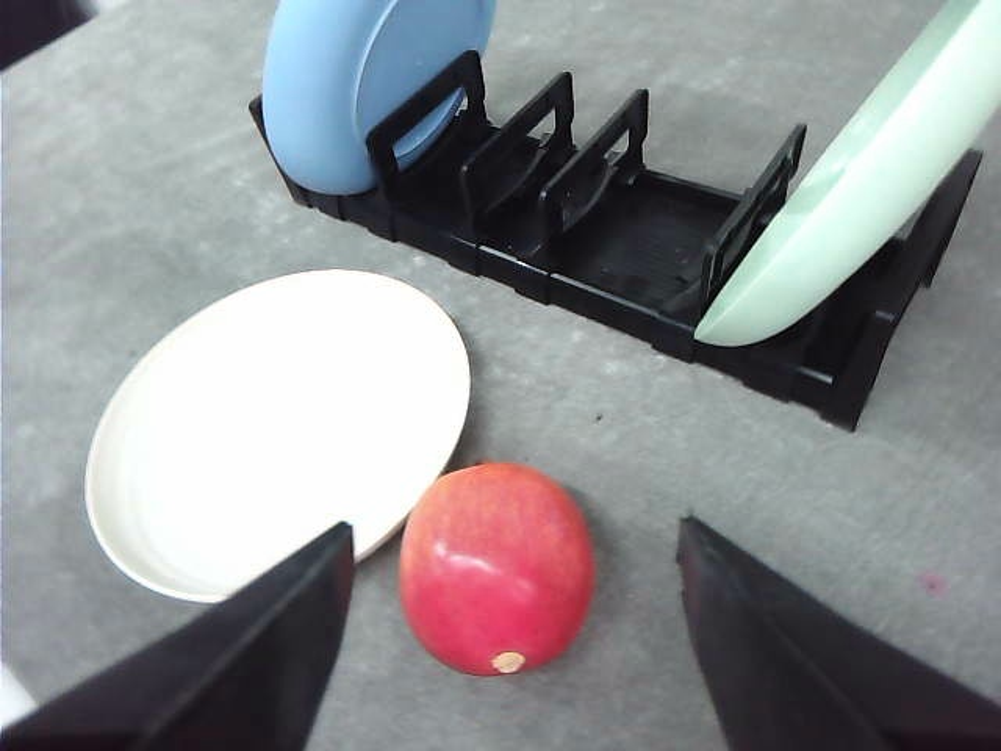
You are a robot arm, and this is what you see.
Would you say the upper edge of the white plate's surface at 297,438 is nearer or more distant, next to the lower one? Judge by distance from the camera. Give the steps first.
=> Normal (right, down, forward): x=-0.18, y=-0.60, z=-0.78
Result: more distant
